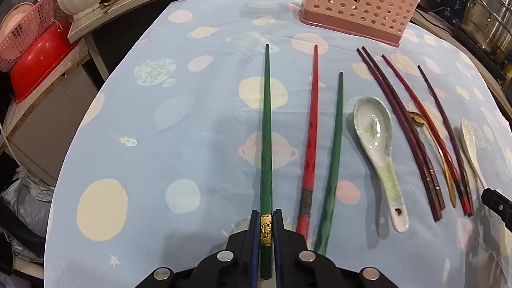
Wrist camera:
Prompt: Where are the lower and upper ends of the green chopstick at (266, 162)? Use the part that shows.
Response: (265, 279) and (267, 44)

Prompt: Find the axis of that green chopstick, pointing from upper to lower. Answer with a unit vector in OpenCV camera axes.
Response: x=-0.03, y=0.82, z=-0.57

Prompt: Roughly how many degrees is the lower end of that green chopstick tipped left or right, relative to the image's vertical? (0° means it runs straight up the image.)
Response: 0°

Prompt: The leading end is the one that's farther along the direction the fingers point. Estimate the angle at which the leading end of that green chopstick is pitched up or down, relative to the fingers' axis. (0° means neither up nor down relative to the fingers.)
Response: up by 45°

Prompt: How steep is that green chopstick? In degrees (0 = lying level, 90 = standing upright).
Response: 2°

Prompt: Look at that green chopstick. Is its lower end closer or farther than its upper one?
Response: closer

